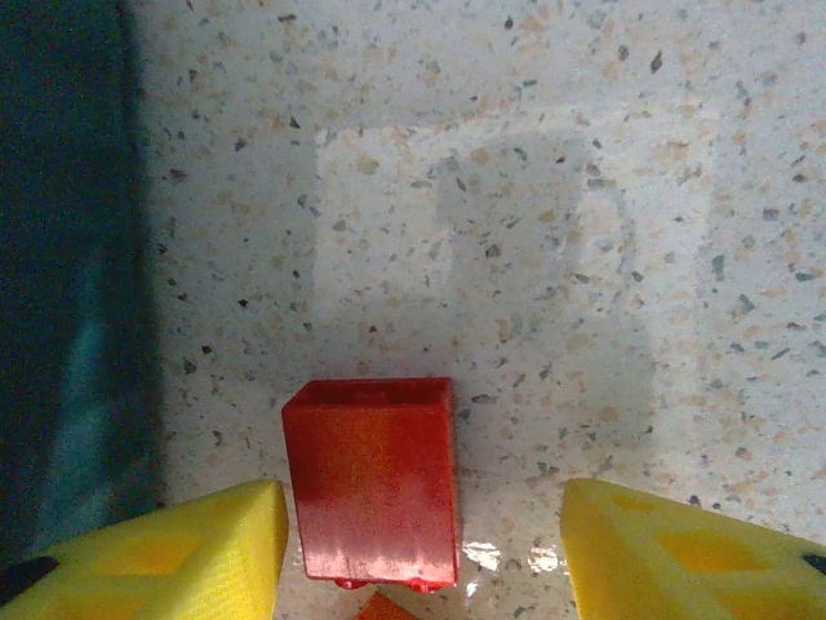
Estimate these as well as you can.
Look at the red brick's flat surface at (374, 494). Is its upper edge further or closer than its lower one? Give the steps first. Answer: Normal (right, down, forward): (-0.13, 0.20, -0.97)
Result: closer
